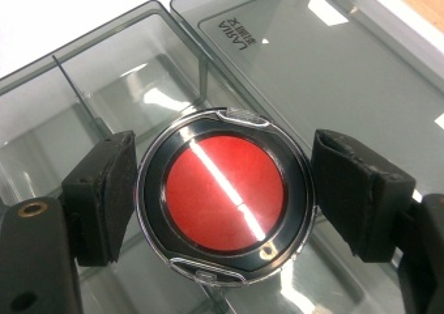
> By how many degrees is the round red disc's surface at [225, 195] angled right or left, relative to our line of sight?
right by 3 degrees
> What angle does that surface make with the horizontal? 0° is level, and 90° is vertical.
2 degrees
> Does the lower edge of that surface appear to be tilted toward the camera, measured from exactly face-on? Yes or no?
yes
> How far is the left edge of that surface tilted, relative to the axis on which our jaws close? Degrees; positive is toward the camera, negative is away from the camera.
-1
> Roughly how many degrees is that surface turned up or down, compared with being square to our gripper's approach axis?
up by 36 degrees
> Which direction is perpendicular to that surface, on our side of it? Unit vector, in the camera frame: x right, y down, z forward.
(0.05, -0.31, -0.95)
